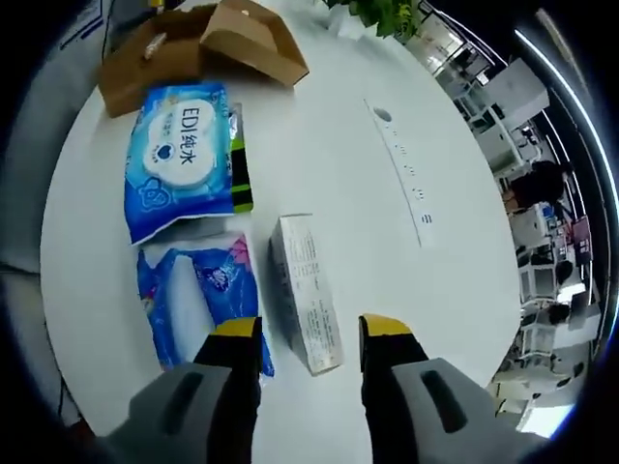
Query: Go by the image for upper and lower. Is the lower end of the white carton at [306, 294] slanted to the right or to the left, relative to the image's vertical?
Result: Right.
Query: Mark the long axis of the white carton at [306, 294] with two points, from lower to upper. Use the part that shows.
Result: [328, 371] and [286, 215]
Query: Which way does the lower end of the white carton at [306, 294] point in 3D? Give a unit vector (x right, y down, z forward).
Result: x=0.25, y=0.95, z=-0.20
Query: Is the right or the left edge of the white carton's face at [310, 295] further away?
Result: Right.
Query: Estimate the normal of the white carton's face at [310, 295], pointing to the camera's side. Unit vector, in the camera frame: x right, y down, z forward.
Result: x=0.34, y=-0.26, z=-0.90
